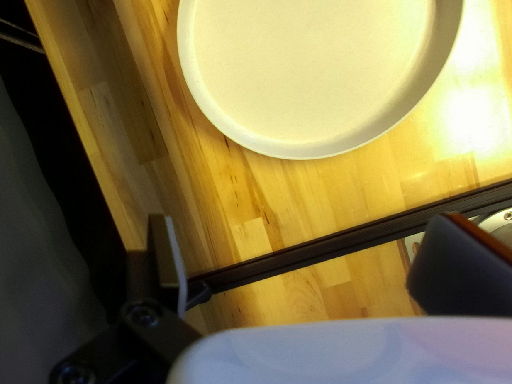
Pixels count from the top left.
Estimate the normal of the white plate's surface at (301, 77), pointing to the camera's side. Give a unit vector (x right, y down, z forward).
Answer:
x=0.16, y=0.18, z=-0.97
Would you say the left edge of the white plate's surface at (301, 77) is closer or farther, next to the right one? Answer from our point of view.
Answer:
closer
